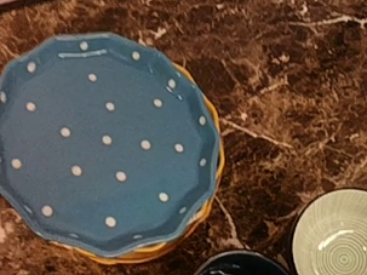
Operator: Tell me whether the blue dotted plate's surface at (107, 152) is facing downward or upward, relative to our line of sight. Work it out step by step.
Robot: Normal (right, down, forward): (0.28, -0.50, -0.82)
Result: upward
